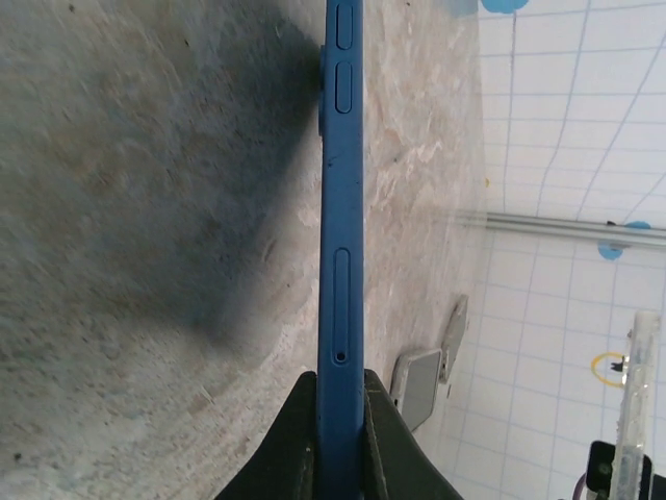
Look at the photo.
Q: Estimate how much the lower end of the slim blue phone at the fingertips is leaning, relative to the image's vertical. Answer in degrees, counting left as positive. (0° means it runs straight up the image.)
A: 0
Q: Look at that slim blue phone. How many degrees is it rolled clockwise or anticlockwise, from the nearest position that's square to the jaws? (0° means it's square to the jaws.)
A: 1 degree clockwise.
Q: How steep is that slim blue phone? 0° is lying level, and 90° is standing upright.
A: 13 degrees.
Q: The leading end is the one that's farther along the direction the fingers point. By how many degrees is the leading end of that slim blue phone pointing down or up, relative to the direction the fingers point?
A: 50 degrees up.
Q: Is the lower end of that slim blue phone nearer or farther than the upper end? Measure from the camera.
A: Nearer.
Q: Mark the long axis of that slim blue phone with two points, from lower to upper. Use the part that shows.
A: [340, 499] and [340, 0]
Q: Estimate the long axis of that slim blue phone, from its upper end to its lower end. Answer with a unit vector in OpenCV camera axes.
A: (0.00, 0.97, -0.22)
